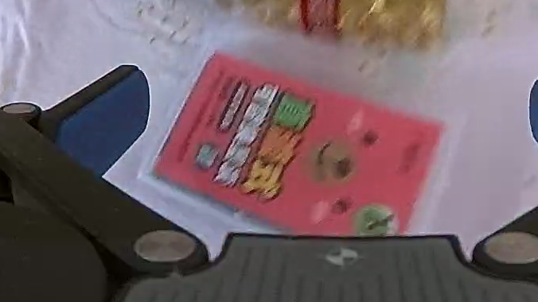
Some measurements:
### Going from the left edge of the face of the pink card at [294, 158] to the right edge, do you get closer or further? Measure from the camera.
closer

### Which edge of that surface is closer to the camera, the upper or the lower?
lower

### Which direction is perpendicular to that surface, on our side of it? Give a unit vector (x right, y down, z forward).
x=-0.21, y=-0.25, z=-0.94

